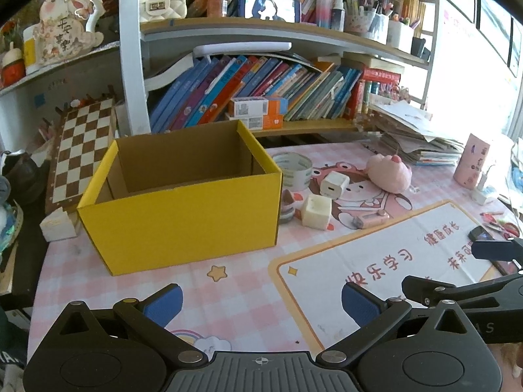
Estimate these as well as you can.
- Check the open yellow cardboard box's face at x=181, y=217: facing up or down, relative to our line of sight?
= down
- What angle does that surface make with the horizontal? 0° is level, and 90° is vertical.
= 89 deg
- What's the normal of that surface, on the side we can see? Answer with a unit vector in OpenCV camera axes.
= [0.30, 0.54, -0.79]
